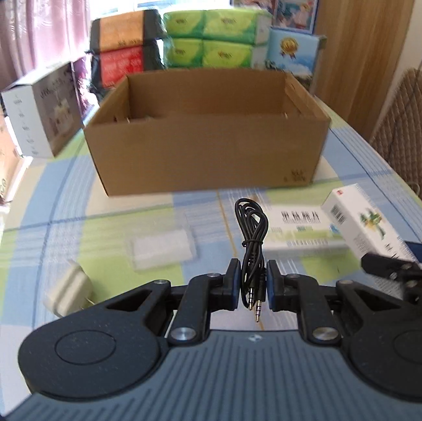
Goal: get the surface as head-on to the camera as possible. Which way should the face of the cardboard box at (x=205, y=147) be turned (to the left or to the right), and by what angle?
turn it to the left by 1°
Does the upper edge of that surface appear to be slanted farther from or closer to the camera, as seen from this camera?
closer to the camera
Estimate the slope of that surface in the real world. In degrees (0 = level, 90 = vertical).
89°
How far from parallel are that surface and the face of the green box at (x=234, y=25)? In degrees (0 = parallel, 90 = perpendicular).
33°
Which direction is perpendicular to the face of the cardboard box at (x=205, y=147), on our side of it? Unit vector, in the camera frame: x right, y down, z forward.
x=0.05, y=0.78, z=-0.63
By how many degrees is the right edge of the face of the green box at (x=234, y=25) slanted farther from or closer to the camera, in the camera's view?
closer to the camera by 27°
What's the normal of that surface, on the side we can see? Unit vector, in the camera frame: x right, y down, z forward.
x=-0.49, y=0.65, z=-0.58
